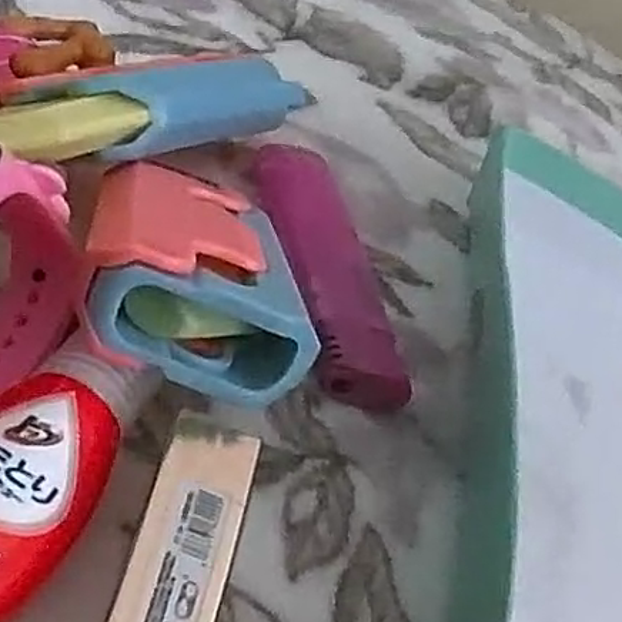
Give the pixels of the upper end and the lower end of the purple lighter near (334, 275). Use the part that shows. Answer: (278, 139) and (379, 416)
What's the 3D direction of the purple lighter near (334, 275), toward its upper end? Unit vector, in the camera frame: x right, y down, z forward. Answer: [-0.18, -0.70, 0.69]
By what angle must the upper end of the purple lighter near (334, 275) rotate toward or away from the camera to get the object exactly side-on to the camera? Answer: Turn it toward the camera by 47°.
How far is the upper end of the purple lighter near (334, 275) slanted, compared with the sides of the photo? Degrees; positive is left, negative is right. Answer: 20
